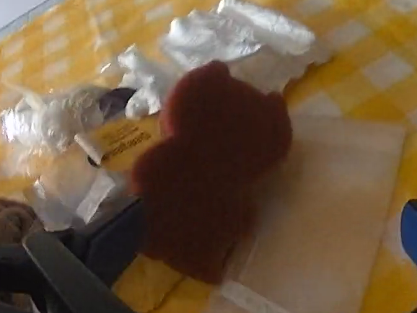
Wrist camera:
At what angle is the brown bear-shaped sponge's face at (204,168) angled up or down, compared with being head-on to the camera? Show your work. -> Normal (right, down, forward): x=0.23, y=-0.12, z=-0.97
Result: 5 degrees up.
